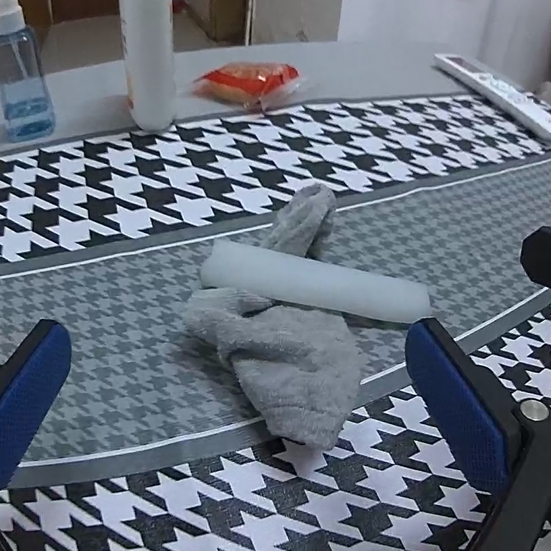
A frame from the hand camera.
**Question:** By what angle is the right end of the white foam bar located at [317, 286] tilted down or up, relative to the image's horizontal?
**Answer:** down by 12°

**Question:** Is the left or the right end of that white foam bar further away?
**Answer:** the right end

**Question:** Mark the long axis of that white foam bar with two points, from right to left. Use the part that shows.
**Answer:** [431, 309] and [203, 259]

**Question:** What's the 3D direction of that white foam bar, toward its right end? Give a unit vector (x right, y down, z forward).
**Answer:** (0.97, 0.23, 0.12)

